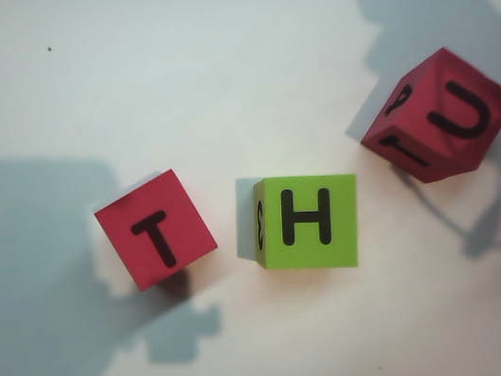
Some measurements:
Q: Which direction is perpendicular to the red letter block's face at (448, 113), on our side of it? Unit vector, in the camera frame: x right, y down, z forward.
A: [0.06, -0.09, -0.99]
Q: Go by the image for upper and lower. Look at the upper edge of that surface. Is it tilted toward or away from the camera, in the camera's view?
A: away
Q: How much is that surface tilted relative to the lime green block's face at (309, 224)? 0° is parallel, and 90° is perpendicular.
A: 2°
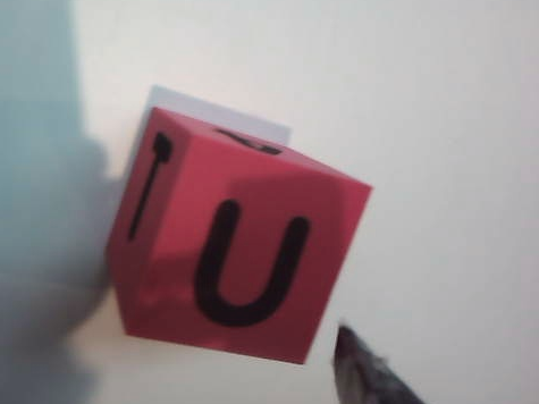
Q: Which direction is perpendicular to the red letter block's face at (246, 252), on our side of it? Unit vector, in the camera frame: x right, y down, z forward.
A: [0.40, 0.29, -0.87]
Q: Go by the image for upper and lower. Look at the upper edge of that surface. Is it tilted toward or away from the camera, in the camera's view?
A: toward
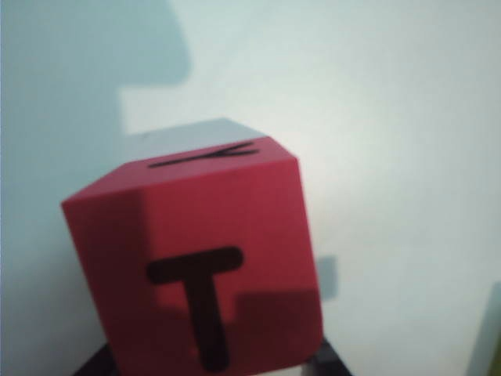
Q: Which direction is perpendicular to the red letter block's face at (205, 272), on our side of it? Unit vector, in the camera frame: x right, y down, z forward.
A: [0.11, 0.26, -0.96]
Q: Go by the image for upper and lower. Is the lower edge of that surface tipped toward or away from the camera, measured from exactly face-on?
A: away
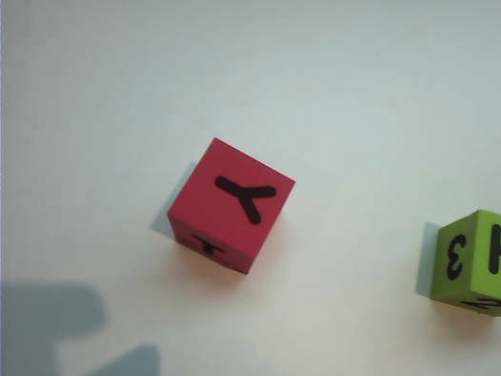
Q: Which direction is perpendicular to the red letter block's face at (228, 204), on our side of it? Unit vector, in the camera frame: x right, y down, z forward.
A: [0.08, -0.35, -0.93]
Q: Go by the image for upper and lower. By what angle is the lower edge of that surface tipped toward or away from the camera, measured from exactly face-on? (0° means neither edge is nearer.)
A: toward by 18°
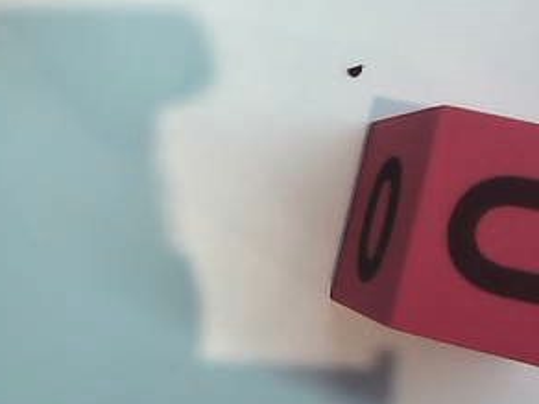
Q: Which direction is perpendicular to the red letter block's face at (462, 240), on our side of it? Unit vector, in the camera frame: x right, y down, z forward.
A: [0.16, 0.00, -0.99]
